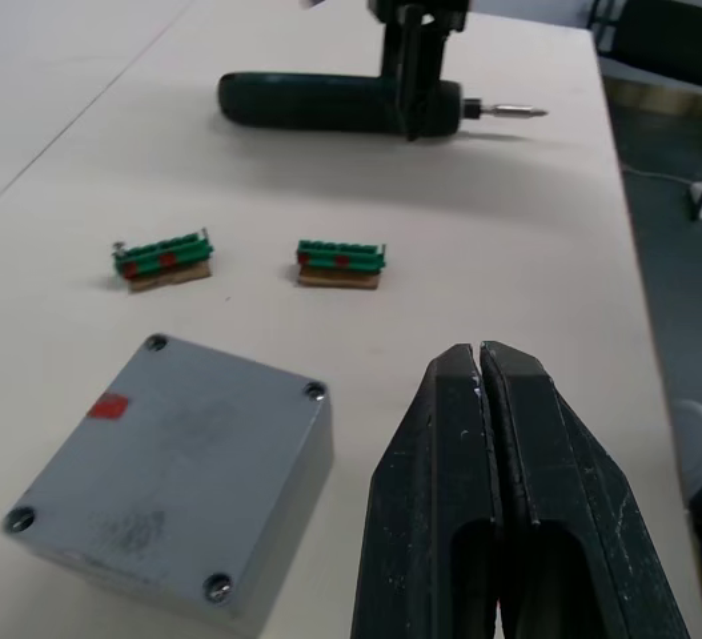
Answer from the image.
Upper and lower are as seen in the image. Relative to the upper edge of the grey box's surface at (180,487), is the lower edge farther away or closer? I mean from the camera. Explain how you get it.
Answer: Normal (right, down, forward): [-0.02, -0.66, -0.75]
Result: closer
